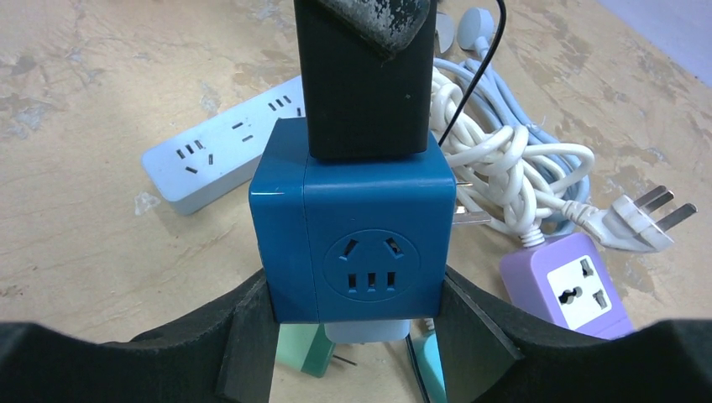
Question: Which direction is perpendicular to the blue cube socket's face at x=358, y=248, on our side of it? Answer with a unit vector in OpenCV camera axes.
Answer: [0.02, 0.50, -0.87]

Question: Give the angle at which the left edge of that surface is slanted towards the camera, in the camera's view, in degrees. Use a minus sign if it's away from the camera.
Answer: 2

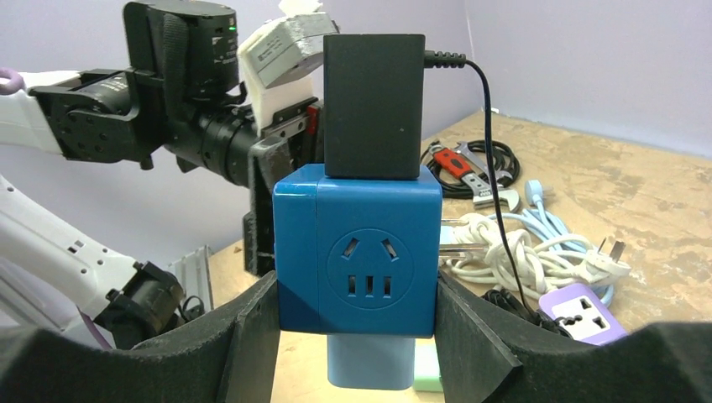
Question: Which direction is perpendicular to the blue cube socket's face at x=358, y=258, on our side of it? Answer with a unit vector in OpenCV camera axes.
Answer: [-0.03, 0.17, -0.99]

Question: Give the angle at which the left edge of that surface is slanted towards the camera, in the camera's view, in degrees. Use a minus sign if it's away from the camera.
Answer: -1

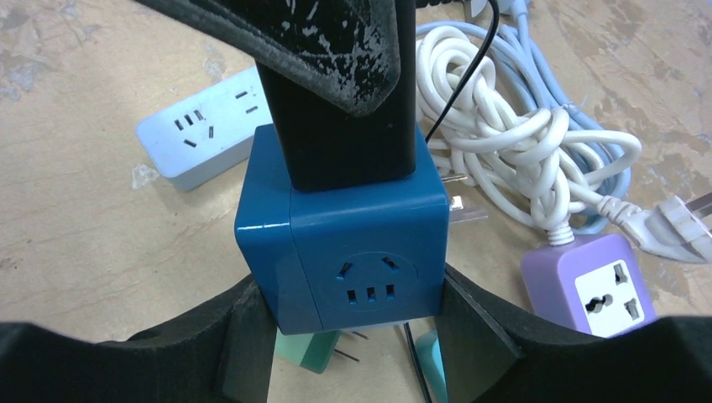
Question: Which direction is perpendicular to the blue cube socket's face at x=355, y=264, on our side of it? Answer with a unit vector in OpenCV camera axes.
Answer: [0.09, 0.62, -0.78]

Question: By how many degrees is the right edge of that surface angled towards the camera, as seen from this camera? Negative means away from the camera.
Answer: -8

